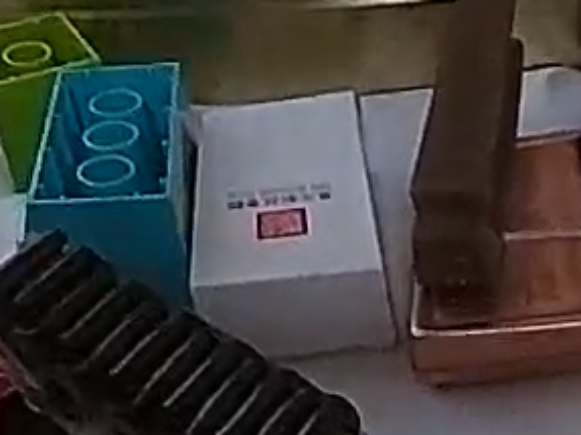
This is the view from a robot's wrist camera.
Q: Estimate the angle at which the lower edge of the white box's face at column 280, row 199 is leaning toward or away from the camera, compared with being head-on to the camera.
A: 54° toward.
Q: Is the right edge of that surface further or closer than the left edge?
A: Closer.
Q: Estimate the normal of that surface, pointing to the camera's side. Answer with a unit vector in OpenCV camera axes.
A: [-0.15, -0.79, -0.60]
